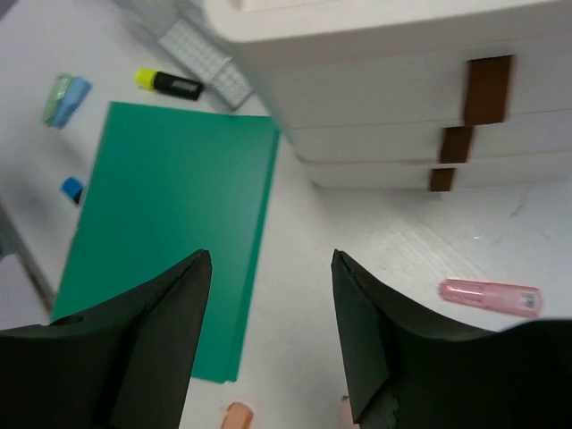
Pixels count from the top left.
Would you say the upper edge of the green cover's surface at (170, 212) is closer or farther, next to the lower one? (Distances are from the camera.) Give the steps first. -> Normal (right, down, forward): (-0.14, -0.20, -0.97)
Result: farther
